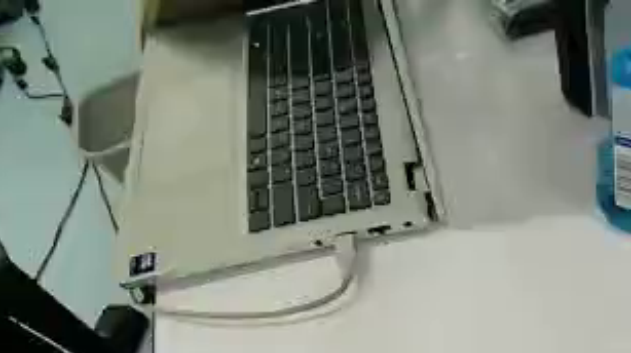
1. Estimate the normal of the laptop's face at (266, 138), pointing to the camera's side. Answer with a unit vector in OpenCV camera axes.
[-0.38, -0.74, -0.56]
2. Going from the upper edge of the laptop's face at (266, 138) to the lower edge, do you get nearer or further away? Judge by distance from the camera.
nearer
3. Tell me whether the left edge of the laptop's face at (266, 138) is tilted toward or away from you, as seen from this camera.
away from me
